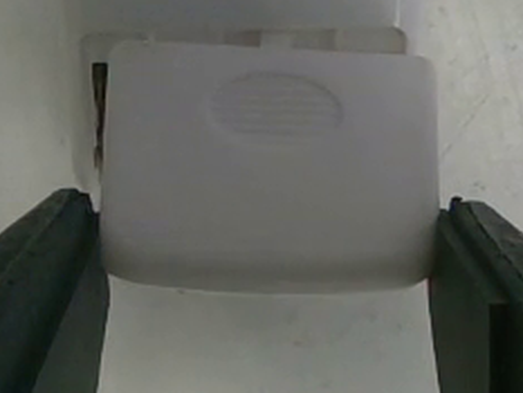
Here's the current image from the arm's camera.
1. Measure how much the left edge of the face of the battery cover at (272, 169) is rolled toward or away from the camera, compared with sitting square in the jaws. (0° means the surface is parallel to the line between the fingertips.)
toward the camera by 4 degrees
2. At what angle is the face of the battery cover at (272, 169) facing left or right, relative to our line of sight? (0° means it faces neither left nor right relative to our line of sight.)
right by 4 degrees
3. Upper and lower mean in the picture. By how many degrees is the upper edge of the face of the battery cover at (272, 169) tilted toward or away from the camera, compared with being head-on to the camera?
away from the camera by 8 degrees
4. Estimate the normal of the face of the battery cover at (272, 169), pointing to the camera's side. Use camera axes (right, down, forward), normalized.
(0.06, -0.11, -0.99)
